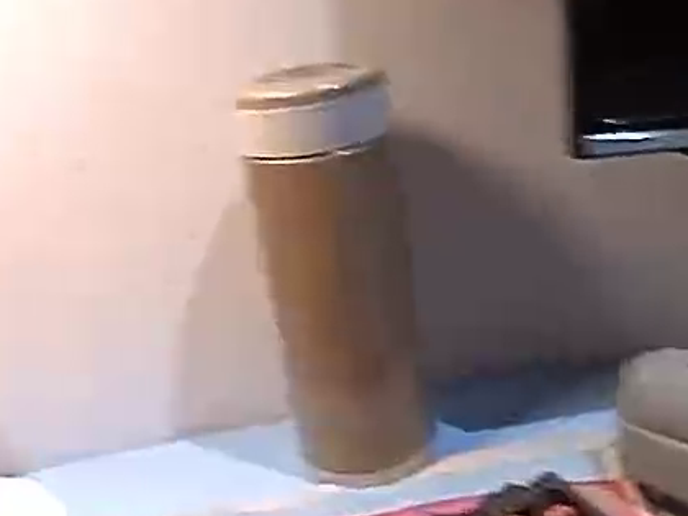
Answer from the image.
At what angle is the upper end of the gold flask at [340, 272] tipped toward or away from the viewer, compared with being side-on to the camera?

toward by 22°

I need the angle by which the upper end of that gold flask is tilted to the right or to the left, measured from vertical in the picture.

left by 8°

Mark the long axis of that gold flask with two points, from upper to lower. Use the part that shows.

[314, 62] and [370, 483]

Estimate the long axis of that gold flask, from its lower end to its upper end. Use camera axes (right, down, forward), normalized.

x=-0.13, y=-0.93, z=-0.35

